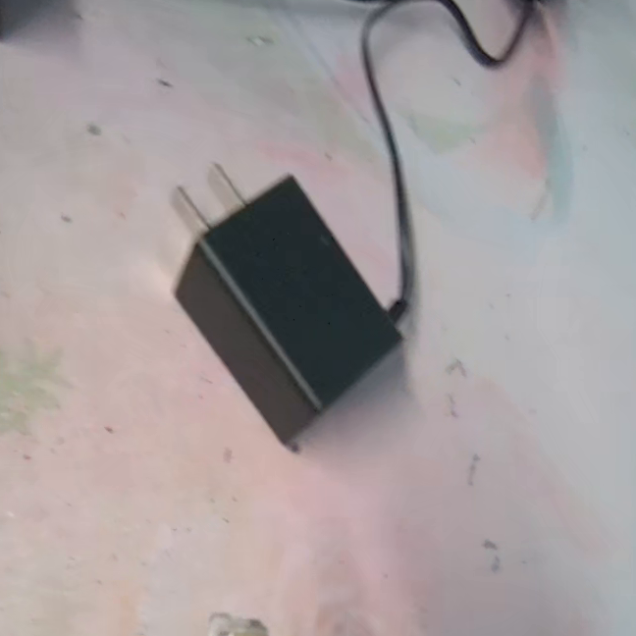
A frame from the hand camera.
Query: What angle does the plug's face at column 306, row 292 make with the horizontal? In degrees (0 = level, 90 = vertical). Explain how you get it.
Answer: Normal (right, down, forward): x=0.42, y=-0.45, z=-0.79
Up: x=0.42, y=-0.45, z=-0.79
Result: 0°.
